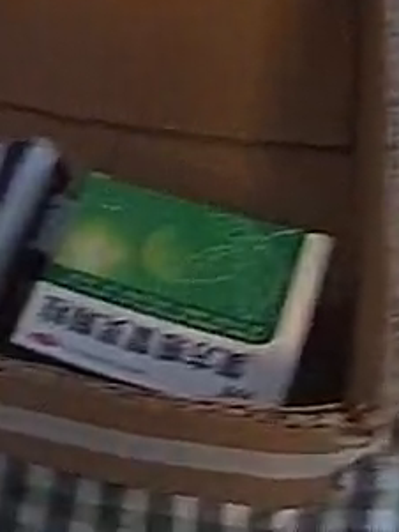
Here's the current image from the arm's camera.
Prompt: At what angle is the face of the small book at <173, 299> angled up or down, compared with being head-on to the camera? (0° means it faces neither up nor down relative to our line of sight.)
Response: 18 deg up.

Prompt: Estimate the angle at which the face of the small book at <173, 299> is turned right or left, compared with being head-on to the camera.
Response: 6 deg left.

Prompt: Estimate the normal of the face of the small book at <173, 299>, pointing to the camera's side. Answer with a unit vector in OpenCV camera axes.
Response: [-0.09, -0.34, -0.94]

